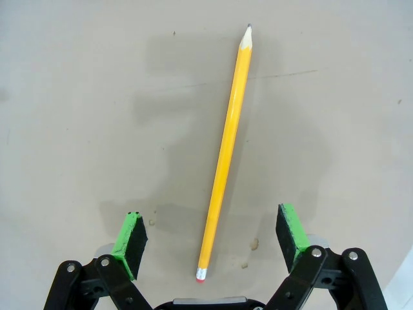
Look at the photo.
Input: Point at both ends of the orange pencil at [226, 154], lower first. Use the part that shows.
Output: [198, 282] and [249, 25]
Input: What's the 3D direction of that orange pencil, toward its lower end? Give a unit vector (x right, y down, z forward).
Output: (-0.16, 0.95, 0.28)
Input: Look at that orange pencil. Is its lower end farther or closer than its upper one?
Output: Farther
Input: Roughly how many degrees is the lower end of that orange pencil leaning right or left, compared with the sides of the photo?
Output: Left by 11°
